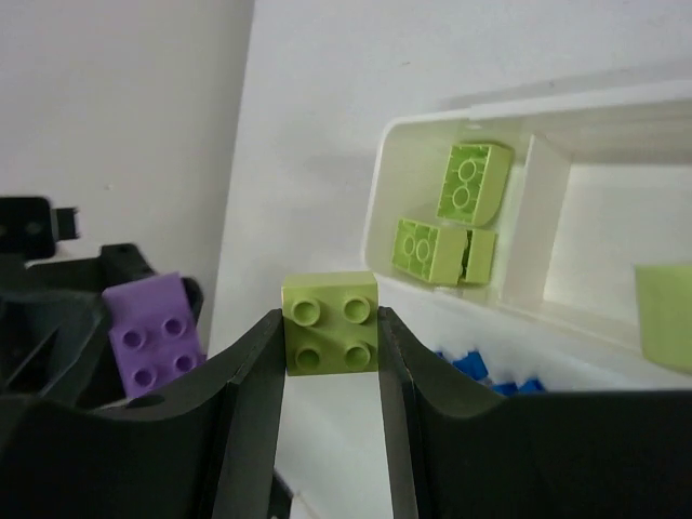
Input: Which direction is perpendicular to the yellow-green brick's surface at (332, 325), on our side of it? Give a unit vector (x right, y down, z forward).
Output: [0.11, 0.16, -0.98]
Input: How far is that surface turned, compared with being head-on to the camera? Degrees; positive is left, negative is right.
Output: -5
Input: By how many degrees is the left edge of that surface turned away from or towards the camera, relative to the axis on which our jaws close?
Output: 7° towards.
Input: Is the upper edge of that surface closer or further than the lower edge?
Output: Closer.
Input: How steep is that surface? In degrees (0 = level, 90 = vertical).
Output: 63°.
